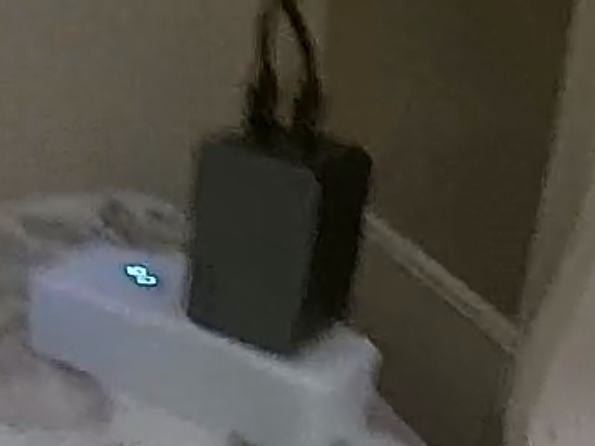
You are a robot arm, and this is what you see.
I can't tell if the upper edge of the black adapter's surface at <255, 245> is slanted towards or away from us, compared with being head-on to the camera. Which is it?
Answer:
Towards.
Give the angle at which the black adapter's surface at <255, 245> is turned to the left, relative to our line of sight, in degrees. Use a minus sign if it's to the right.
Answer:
28
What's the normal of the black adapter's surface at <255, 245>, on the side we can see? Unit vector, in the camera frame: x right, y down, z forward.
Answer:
x=-0.42, y=0.25, z=-0.87
